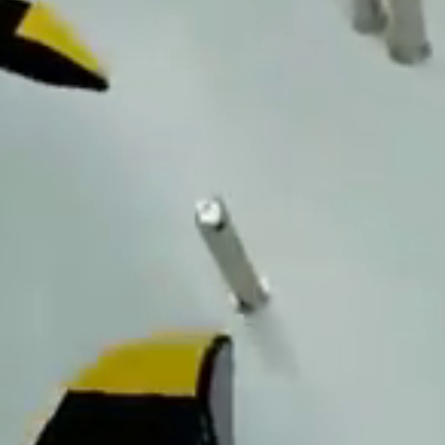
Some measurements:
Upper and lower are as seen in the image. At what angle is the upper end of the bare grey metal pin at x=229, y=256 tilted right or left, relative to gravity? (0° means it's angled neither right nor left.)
0 degrees
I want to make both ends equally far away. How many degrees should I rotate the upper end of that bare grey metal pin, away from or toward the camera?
turn it 51 degrees away from the camera
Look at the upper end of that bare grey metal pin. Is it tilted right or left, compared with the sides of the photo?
left
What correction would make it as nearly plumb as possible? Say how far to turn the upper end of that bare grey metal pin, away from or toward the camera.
0 degrees
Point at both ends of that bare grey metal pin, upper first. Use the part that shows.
x=204, y=200 and x=257, y=311
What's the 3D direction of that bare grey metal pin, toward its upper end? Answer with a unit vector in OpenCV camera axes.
(-0.27, -0.63, -0.73)
